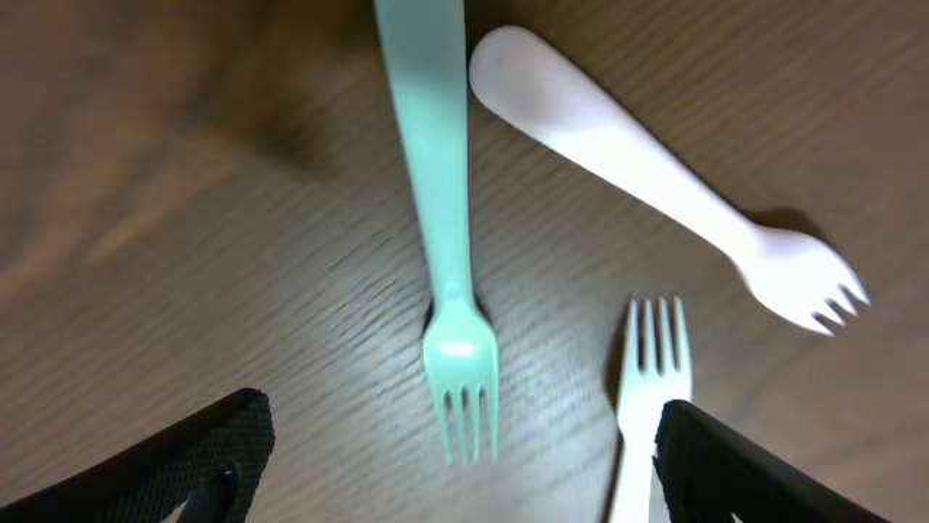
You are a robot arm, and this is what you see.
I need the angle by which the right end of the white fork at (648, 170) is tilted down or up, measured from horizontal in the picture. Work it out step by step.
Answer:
Ends: right (850, 318); left (477, 46)
Result: 36° down
